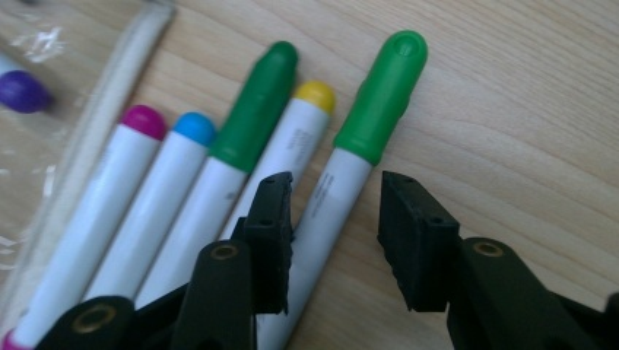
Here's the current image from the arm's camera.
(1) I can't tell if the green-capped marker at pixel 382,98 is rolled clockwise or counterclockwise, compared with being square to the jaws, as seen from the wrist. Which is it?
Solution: clockwise
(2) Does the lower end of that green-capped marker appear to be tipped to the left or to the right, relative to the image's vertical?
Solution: to the left
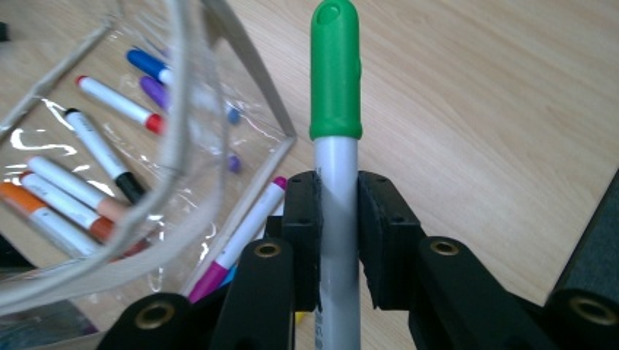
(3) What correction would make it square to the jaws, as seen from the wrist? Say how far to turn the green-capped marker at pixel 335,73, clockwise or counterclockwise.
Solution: turn it 1 degree counterclockwise
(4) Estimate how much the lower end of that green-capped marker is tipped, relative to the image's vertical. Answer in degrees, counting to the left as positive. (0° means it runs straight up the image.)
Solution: 1
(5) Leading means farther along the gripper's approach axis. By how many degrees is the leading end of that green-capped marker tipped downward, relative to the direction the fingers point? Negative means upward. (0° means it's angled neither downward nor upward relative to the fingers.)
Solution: -69
